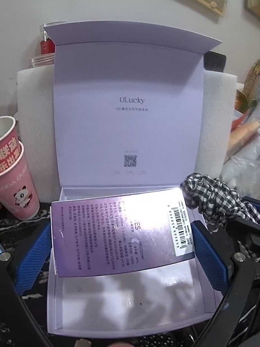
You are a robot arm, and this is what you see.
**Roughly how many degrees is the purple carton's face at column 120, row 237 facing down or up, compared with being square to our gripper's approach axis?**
up by 41 degrees

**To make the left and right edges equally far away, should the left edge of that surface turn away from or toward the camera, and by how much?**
turn it away from the camera by 2 degrees

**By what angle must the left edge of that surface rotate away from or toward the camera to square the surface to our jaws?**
turn it away from the camera by 1 degree

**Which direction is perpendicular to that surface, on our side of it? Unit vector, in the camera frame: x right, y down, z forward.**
[0.09, -0.42, -0.90]

